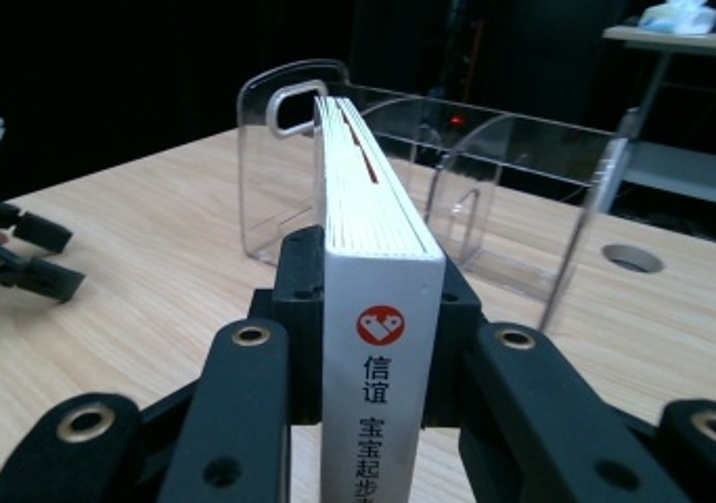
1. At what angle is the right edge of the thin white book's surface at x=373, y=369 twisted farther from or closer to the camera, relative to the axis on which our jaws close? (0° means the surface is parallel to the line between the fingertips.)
0 degrees.
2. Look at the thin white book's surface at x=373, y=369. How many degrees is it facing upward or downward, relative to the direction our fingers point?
Downward by 3 degrees.
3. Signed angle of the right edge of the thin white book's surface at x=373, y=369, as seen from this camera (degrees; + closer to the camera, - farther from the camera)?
-8
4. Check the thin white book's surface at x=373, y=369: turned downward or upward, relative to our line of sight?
Downward.
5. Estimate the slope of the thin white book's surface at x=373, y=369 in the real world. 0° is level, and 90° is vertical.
79 degrees.
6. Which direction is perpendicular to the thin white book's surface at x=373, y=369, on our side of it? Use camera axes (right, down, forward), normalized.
[0.09, 0.36, -0.93]
